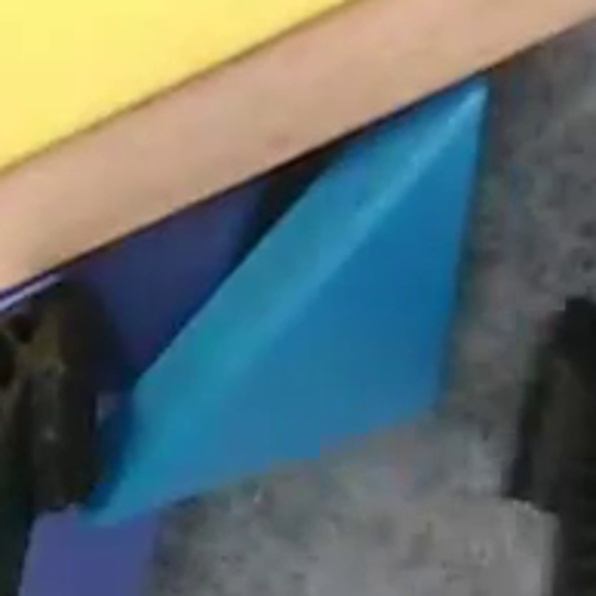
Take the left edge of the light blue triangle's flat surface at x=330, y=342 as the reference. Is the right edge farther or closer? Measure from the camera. farther
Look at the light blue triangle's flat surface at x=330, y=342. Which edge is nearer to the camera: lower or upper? the upper edge
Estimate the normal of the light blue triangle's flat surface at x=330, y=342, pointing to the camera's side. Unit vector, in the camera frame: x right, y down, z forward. [0.42, 0.58, -0.69]
